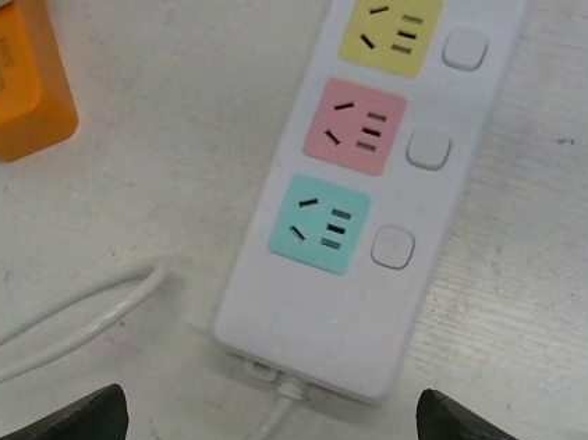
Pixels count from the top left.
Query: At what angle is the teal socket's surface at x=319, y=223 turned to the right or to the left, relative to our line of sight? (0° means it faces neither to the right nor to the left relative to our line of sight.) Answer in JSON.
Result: {"direction": "left", "degrees": 6}
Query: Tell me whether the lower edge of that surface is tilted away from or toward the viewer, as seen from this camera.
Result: toward
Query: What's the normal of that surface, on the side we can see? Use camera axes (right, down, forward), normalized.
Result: [-0.15, -0.25, -0.96]
